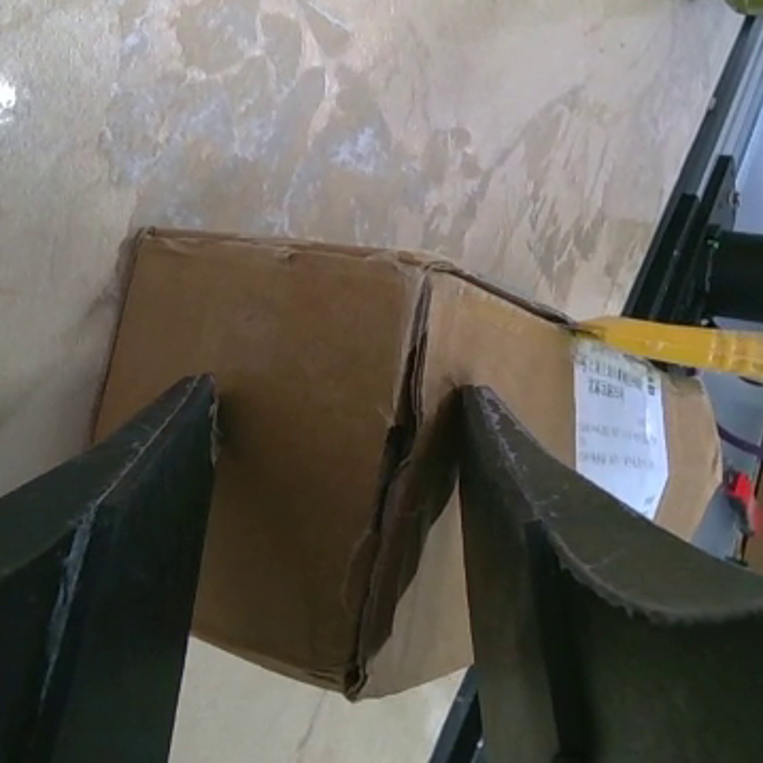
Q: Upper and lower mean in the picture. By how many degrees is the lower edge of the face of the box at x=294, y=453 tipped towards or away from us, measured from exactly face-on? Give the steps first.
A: Normal (right, down, forward): (-0.50, -0.07, -0.86)
Result: 0°
